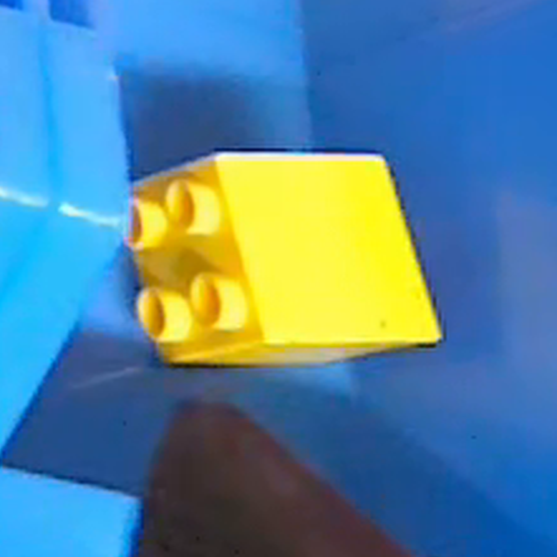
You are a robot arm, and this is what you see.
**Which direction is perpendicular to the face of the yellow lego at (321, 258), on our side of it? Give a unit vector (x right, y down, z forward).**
[0.61, -0.21, -0.77]

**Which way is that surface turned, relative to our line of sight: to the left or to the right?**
Right

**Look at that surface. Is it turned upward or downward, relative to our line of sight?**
Up

